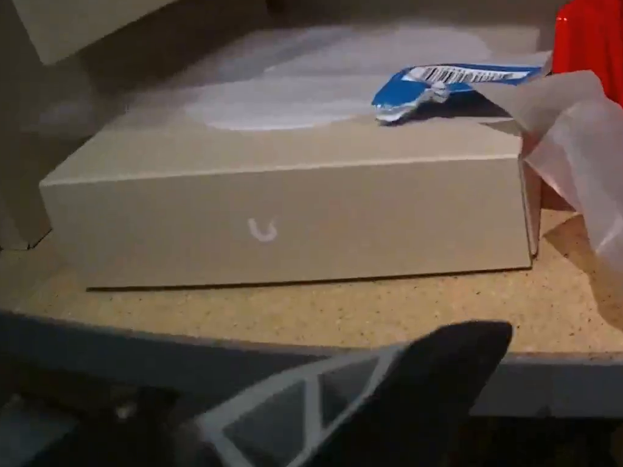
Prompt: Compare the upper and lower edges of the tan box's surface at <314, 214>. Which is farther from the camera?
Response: Lower.

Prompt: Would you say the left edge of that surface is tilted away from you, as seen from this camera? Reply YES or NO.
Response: YES

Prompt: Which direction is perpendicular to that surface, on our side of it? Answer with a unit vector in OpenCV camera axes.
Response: [-0.33, 0.52, -0.79]

